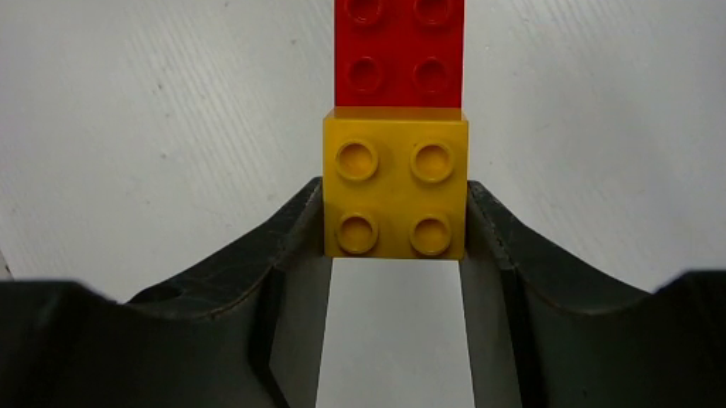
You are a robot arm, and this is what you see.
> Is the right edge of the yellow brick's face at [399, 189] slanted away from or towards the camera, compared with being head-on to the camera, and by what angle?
0 deg
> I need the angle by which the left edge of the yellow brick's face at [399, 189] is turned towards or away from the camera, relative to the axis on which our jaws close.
0 deg
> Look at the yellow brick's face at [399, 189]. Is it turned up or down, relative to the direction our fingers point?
up
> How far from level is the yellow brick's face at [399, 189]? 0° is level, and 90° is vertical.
11 deg
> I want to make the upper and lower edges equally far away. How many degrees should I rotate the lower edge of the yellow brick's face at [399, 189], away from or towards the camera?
turn it 16 deg towards the camera
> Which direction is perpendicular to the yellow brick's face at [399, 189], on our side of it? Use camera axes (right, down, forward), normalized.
[-0.07, 0.30, -0.95]
